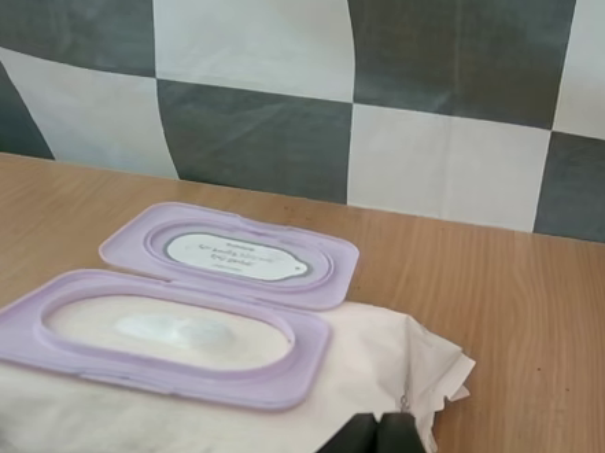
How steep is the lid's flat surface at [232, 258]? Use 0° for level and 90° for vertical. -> 9°
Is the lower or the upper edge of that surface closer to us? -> Lower
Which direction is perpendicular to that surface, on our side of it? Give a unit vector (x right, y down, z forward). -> [0.10, -0.89, -0.44]
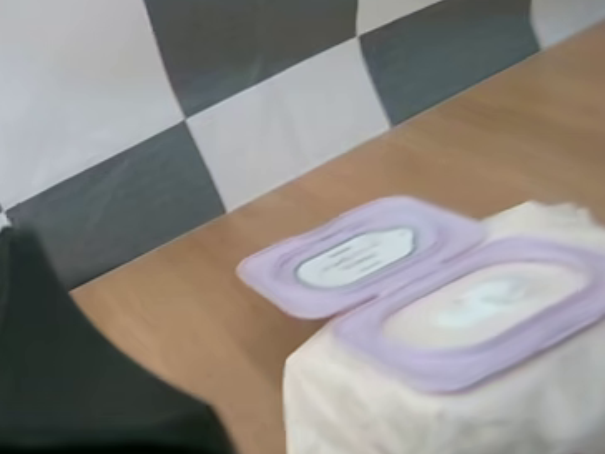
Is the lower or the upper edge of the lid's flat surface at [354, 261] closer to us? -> Lower
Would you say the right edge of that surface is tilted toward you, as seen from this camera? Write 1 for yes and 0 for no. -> 1
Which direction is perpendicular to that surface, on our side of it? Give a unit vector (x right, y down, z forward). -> [-0.17, -0.88, -0.44]
